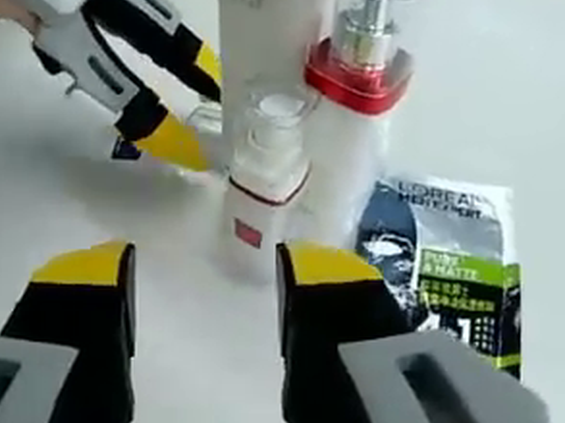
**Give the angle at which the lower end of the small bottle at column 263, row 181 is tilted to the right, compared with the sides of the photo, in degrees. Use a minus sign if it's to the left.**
-10

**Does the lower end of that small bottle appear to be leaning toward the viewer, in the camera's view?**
no

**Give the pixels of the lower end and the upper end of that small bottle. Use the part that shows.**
column 244, row 277 and column 279, row 84

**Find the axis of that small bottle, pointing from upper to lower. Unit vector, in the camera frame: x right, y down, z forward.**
[-0.16, 0.66, 0.74]

